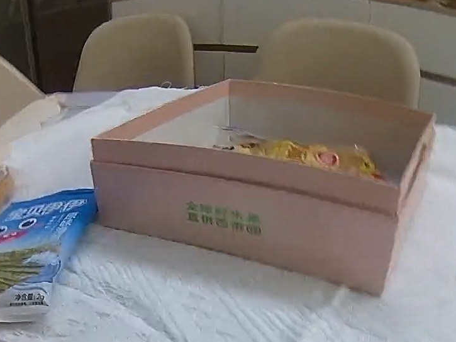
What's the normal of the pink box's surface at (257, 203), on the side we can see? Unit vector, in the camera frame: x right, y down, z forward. x=-0.46, y=0.27, z=-0.84
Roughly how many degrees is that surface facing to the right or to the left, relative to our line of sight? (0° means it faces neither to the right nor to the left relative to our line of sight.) left by 26°
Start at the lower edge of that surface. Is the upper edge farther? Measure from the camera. no
